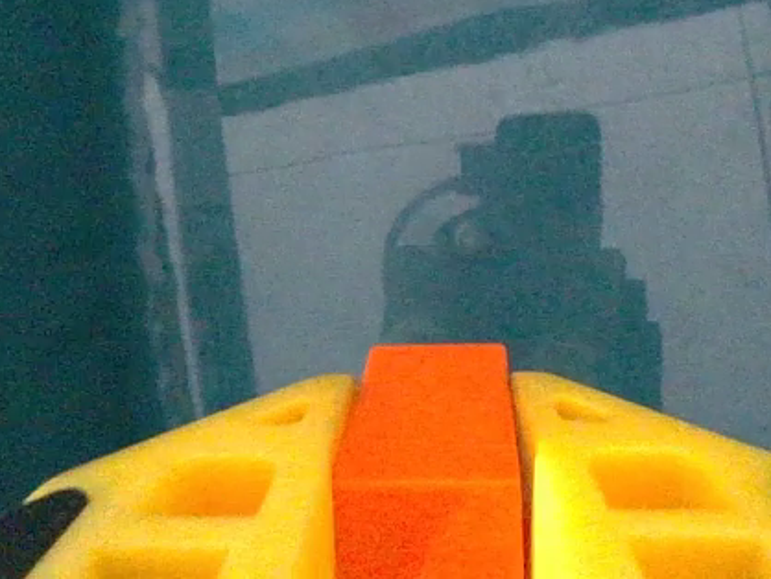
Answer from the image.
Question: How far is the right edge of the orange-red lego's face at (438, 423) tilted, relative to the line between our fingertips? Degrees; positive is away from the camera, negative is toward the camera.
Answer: -2

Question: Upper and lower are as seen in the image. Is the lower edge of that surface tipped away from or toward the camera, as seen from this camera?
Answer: toward

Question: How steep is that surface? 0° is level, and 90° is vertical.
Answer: 77 degrees

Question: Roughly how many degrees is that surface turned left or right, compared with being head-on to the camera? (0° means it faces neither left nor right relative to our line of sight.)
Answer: left by 3 degrees

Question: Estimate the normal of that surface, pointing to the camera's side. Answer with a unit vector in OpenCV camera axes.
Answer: x=-0.06, y=-0.92, z=-0.39

